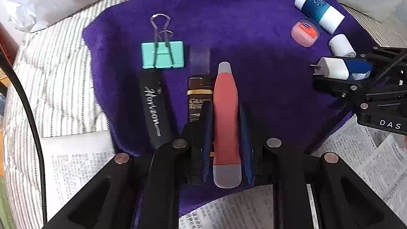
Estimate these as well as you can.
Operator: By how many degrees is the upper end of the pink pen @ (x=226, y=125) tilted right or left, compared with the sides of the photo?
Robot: Left by 2°
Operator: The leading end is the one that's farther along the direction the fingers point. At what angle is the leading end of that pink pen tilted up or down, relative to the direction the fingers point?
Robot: Up by 43°
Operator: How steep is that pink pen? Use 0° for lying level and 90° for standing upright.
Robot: 3°
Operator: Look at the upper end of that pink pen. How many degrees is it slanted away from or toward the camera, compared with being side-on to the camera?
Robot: Away by 13°
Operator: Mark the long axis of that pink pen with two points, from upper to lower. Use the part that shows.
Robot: (x=224, y=62) and (x=228, y=188)
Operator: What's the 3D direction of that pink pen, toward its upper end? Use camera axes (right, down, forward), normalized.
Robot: (0.02, -0.97, 0.25)
